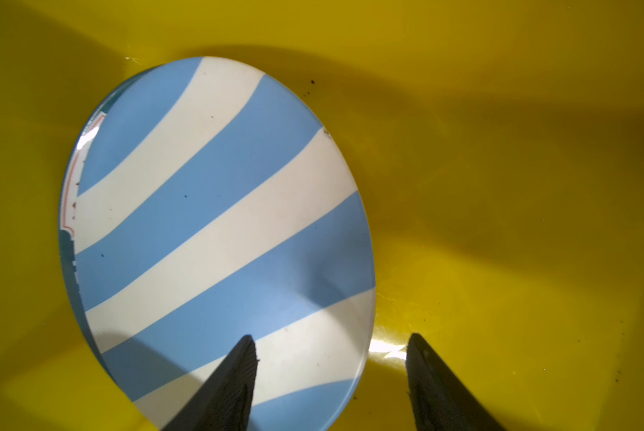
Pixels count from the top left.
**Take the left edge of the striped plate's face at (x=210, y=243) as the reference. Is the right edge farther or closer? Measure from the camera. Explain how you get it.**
Normal (right, down, forward): (-0.29, 0.11, -0.95)
Result: closer

